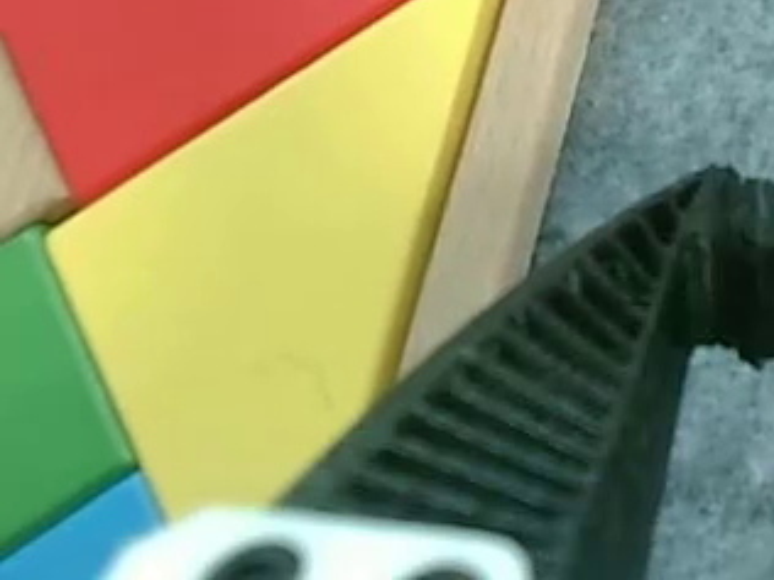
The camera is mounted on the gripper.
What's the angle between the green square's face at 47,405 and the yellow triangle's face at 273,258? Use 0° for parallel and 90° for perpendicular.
5 deg

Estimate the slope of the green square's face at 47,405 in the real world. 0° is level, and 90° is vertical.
6 deg

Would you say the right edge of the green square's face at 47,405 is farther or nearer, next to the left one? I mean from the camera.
Nearer

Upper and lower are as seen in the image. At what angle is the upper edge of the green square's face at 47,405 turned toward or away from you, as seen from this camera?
Away from me by 2 deg

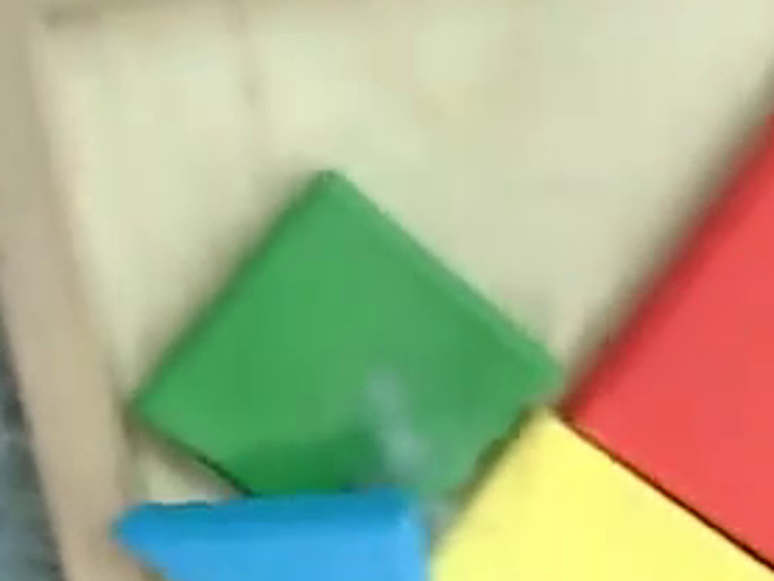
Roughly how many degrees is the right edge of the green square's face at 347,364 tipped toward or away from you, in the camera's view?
Away from me by 1 deg

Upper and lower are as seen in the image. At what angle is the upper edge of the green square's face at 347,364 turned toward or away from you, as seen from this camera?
Toward me by 10 deg

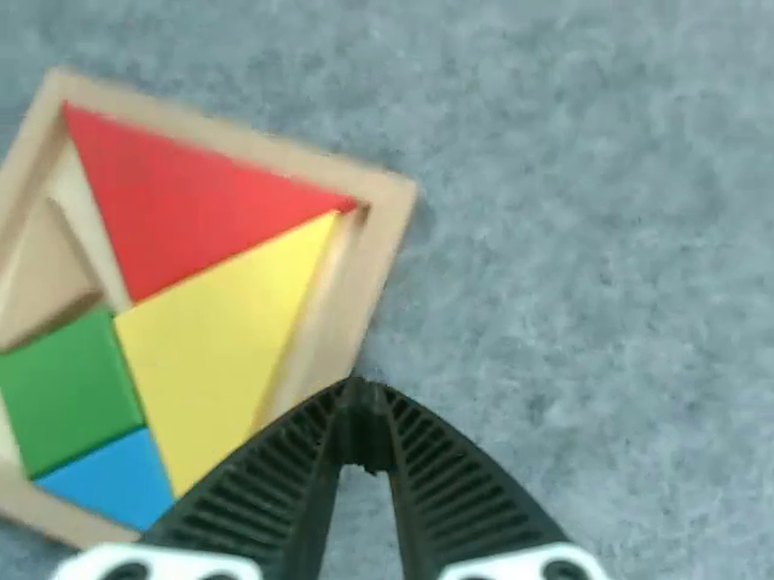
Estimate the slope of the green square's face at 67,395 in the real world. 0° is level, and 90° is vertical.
0 deg

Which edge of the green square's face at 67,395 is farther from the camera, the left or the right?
The left edge

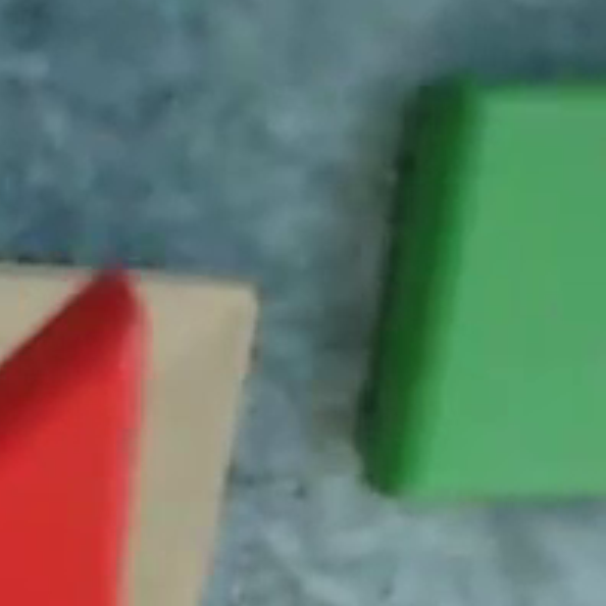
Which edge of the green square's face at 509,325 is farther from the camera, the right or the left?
The right edge

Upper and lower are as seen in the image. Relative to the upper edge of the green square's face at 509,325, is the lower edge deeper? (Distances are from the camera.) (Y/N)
Y

